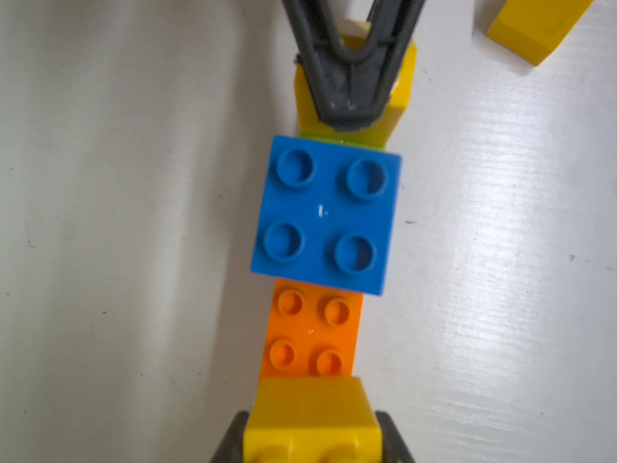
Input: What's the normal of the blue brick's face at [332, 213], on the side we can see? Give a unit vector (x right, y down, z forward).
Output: x=-0.08, y=-0.04, z=-1.00
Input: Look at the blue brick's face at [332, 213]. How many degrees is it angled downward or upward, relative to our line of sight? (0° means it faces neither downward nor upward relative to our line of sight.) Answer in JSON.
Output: {"direction": "up", "degrees": 5}
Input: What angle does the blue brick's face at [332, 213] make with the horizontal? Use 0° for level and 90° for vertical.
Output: 2 deg
